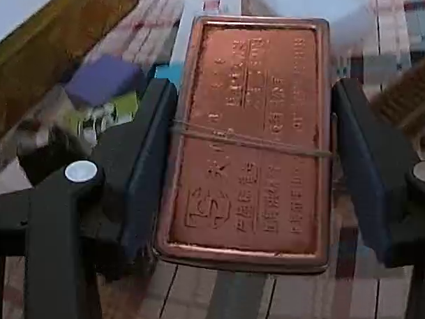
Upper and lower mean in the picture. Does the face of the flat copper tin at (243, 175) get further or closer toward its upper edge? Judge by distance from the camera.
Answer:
further
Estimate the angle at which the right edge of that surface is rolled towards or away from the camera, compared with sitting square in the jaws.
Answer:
4° towards the camera
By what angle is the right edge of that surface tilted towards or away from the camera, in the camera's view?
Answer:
5° towards the camera
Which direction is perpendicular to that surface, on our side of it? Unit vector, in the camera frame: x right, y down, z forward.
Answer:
x=-0.15, y=-0.24, z=-0.96
